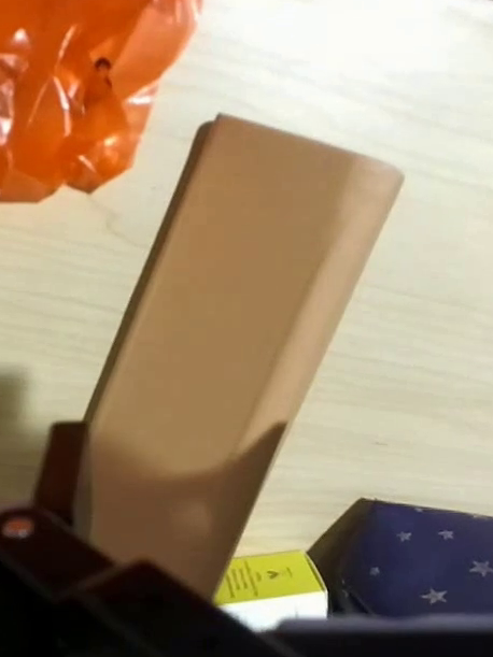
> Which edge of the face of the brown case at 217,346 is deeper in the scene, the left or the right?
The left edge
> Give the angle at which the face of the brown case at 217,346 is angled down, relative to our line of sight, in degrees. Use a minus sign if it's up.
-8
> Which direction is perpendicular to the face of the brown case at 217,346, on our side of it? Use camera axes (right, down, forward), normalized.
[-0.59, -0.13, -0.80]
